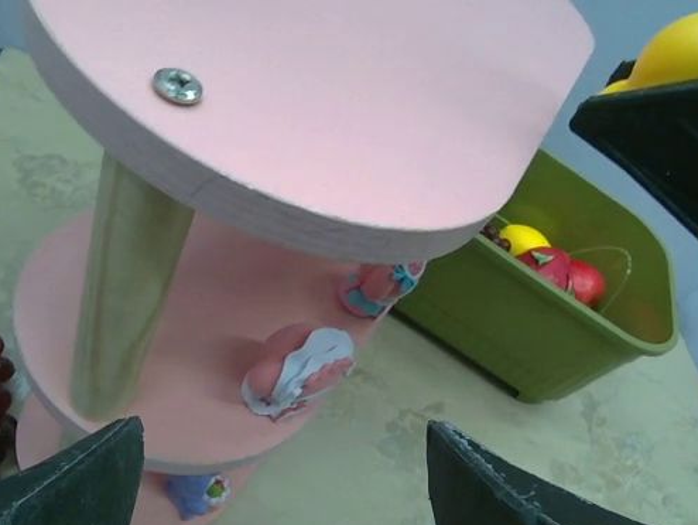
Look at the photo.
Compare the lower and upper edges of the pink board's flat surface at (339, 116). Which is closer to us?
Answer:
The lower edge.
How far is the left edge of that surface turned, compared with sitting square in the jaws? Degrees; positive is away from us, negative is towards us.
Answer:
-23
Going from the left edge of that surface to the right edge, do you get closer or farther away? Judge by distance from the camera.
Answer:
Farther away.
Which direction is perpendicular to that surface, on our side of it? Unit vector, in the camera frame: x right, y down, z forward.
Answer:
[0.45, -0.62, -0.64]
